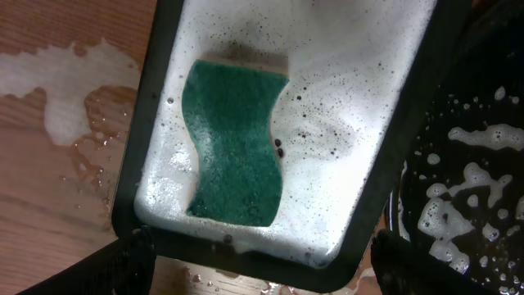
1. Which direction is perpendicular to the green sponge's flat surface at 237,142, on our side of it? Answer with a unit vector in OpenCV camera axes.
[0.09, 0.20, -0.98]
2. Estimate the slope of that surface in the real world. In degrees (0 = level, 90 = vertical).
4 degrees
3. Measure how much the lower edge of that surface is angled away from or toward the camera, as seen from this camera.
away from the camera by 10 degrees
